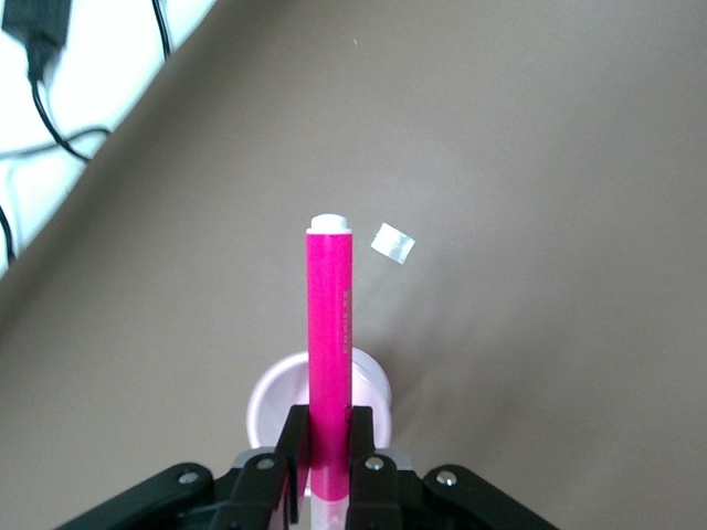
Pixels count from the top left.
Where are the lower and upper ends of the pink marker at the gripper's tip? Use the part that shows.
(327, 528) and (332, 214)
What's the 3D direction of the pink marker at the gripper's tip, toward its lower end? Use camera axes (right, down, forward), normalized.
[-0.02, 0.98, 0.18]
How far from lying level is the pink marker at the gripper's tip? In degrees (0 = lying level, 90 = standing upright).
16°
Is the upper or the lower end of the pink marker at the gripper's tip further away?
the lower end
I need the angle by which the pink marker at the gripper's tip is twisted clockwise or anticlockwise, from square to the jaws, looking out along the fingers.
clockwise by 3°
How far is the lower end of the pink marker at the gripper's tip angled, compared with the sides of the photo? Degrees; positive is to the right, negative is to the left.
-1
